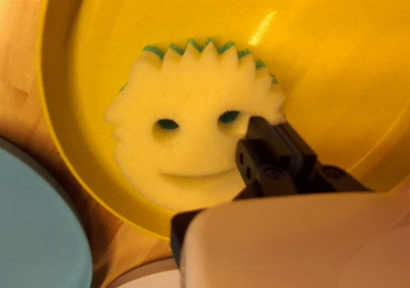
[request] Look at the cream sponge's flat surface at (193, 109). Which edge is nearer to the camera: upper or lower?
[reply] the upper edge
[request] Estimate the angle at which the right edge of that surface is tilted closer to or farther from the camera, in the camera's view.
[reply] farther from the camera by 2°
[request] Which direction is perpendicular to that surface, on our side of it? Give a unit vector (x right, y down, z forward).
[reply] [0.06, 0.42, -0.90]
